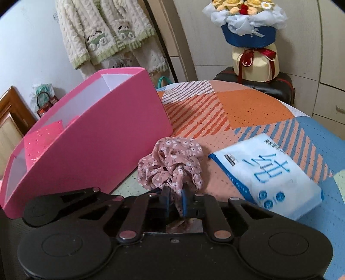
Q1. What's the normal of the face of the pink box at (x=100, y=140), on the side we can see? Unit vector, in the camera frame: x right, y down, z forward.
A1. [0.68, 0.34, -0.65]

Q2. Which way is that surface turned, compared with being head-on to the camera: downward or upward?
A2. Down

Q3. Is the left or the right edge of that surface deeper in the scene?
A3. Right

